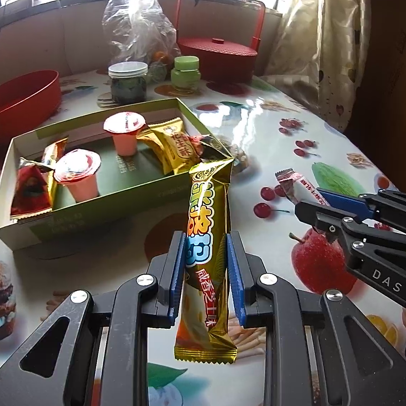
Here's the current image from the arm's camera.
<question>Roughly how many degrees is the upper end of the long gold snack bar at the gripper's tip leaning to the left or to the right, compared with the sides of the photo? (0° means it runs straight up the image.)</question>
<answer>right by 4 deg</answer>
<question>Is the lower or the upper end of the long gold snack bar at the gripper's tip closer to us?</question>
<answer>lower</answer>
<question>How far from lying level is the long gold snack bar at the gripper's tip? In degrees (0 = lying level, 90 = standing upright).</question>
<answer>9 deg</answer>
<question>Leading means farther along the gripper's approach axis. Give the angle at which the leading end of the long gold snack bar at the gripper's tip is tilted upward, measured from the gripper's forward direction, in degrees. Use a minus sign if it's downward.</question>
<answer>40</answer>
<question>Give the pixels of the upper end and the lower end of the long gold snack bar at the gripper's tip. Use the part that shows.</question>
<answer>(x=211, y=157) and (x=198, y=362)</answer>
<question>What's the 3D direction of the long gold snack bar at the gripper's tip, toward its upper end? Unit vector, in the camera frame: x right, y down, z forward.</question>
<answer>(0.06, -0.87, 0.49)</answer>
